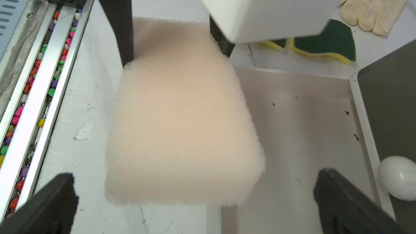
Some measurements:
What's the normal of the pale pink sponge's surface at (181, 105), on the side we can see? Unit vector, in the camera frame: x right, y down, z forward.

(0.20, -0.59, -0.78)

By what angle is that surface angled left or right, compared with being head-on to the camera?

Right by 9 degrees

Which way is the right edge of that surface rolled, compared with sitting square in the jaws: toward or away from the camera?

Away from the camera

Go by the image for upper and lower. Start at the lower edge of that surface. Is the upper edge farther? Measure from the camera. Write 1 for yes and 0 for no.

1

